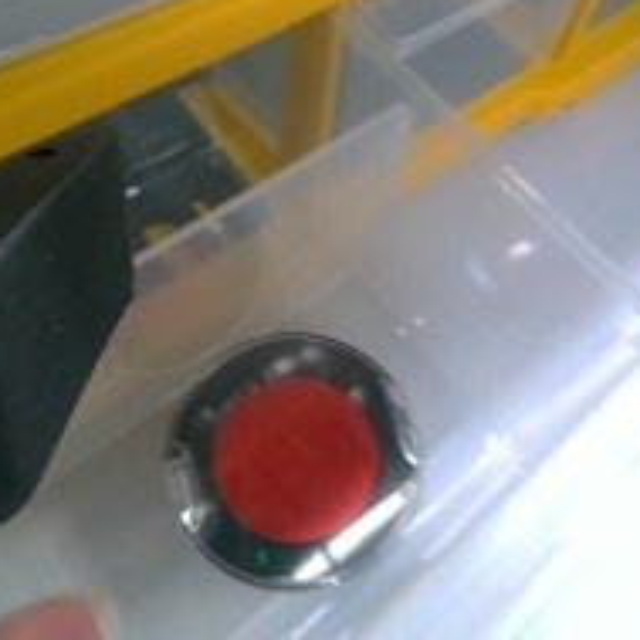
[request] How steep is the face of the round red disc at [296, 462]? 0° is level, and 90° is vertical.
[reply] 2 degrees.
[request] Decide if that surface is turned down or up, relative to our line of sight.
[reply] Up.
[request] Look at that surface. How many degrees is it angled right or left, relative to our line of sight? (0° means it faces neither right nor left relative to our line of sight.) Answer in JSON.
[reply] {"direction": "right", "degrees": 2}
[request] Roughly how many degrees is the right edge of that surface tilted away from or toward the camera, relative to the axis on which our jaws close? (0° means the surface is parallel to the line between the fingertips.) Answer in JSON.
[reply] {"direction": "away", "degrees": 7}
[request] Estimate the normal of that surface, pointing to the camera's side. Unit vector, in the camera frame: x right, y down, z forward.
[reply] (0.06, -0.44, -0.90)
